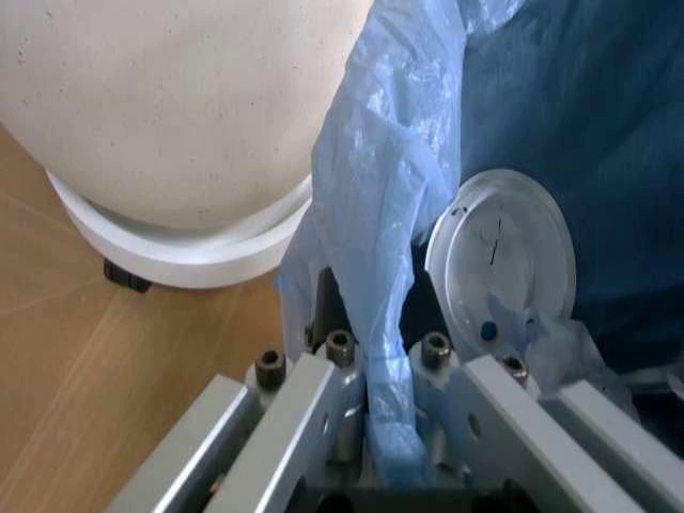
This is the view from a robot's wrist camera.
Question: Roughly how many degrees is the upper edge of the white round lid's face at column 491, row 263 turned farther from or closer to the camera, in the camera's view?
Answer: 1 degree closer

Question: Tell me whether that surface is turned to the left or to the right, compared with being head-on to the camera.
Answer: Right

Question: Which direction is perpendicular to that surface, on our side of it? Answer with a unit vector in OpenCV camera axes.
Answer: (0.16, 0.00, -0.99)

